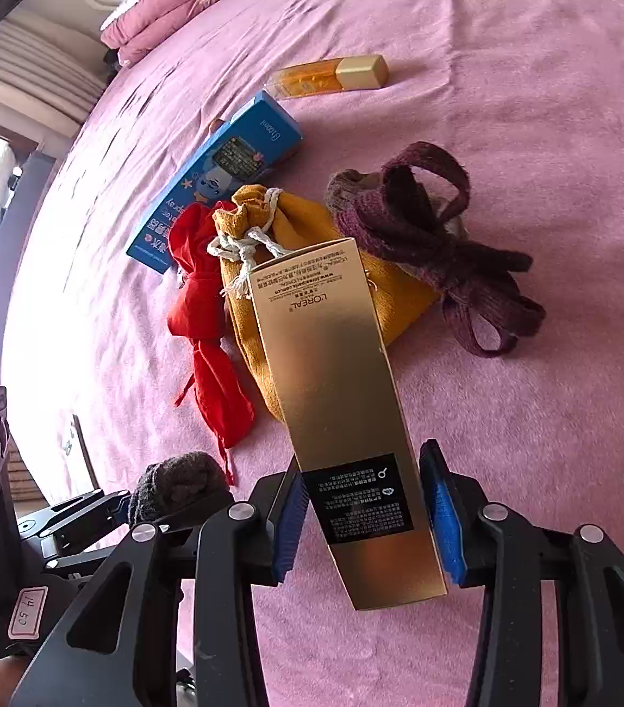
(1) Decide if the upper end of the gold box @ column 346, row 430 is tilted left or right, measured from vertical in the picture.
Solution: left
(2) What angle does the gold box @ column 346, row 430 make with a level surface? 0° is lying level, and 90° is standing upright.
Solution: 12 degrees
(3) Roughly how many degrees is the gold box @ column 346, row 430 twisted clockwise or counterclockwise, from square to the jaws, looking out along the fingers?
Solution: 13 degrees counterclockwise
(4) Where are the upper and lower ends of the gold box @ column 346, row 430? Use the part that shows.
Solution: column 307, row 246 and column 392, row 610
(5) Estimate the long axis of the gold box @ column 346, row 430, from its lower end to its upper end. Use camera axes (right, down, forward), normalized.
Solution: (-0.21, -0.98, 0.04)
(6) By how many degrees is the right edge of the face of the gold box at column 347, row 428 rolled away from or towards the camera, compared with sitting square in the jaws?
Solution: 3 degrees towards
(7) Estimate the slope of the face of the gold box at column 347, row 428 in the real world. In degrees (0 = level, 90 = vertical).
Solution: 20 degrees
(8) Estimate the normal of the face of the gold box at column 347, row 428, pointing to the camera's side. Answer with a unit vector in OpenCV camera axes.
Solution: (-0.21, 0.01, -0.98)
